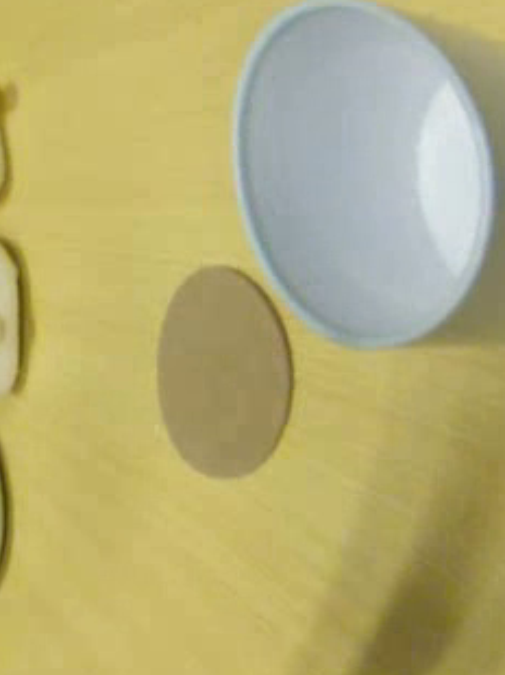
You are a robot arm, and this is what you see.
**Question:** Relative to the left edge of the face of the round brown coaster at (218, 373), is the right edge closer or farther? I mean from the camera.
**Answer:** closer

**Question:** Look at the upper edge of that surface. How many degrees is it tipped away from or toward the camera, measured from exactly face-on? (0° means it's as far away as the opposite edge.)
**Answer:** toward the camera by 3°

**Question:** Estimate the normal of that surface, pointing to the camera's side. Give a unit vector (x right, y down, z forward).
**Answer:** x=-0.77, y=0.02, z=-0.63

